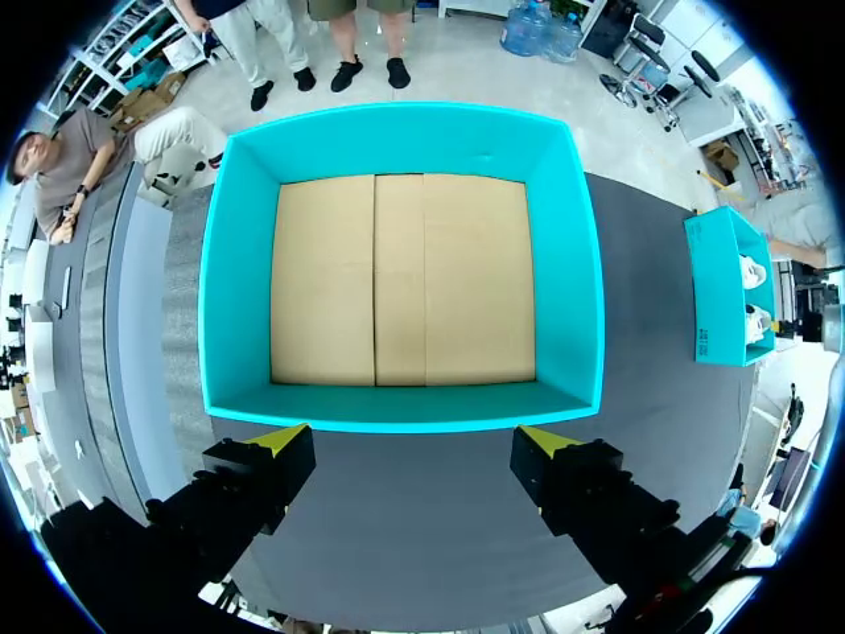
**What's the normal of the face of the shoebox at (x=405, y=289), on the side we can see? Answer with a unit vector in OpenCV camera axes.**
x=0.05, y=-0.03, z=-1.00

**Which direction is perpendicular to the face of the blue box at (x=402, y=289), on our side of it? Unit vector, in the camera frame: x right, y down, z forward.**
x=0.05, y=-0.03, z=-1.00

